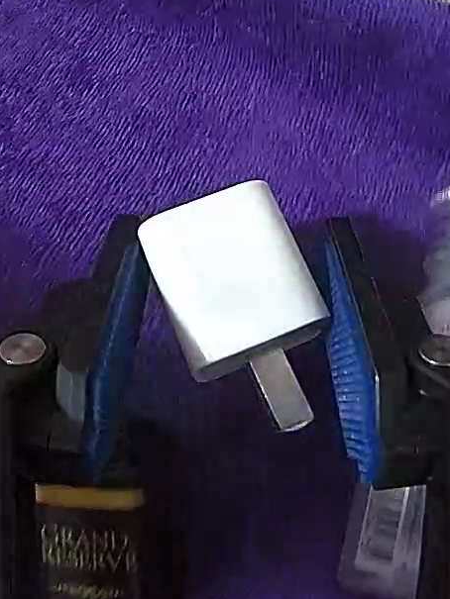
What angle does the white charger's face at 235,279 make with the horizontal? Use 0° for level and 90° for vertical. 2°
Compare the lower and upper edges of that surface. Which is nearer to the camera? lower
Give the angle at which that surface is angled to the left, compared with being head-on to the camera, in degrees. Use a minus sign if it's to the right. 3
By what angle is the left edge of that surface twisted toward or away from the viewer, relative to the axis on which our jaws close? away by 3°
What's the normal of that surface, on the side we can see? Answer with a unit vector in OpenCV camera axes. x=-0.06, y=-0.17, z=-0.98
